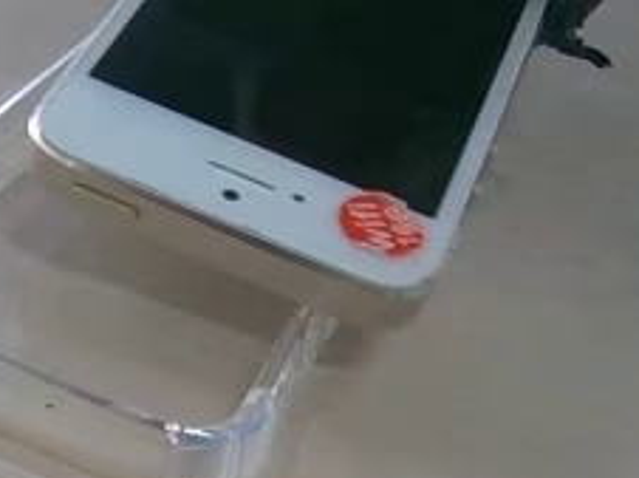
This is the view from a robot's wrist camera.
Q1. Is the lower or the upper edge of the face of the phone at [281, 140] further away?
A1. Upper.

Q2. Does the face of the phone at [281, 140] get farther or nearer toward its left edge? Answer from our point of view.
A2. Nearer.

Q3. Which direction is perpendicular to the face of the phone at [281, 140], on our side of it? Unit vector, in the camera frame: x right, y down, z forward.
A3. x=0.25, y=-0.73, z=-0.64

